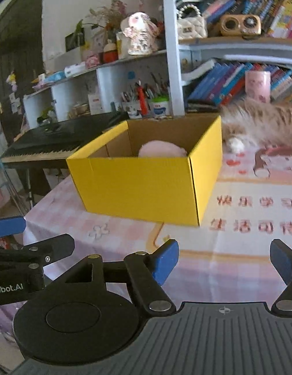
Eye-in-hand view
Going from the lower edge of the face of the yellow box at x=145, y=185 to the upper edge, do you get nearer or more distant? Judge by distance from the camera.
nearer
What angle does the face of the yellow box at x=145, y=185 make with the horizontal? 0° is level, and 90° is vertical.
90°
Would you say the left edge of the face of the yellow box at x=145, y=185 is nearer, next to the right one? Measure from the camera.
no
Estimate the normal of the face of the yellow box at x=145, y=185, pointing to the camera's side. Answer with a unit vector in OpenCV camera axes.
(-0.43, 0.56, -0.71)
